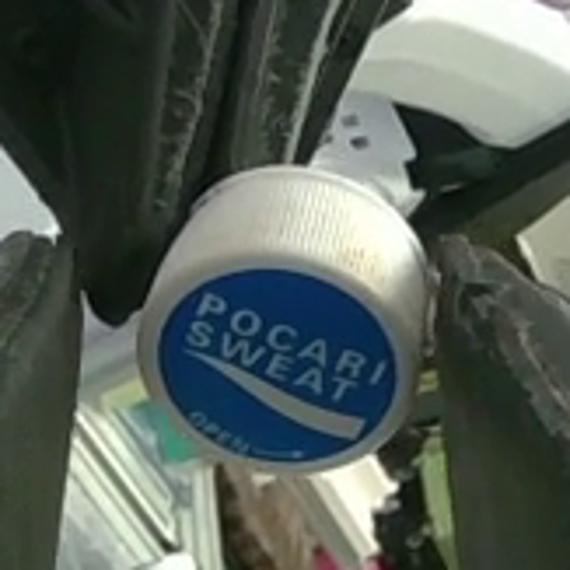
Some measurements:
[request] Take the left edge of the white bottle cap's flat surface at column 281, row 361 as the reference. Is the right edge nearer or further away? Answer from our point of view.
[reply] nearer
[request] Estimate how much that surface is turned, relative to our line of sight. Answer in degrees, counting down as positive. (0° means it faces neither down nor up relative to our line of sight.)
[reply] 36
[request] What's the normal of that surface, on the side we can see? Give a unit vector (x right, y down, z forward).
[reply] [-0.15, 0.53, -0.83]
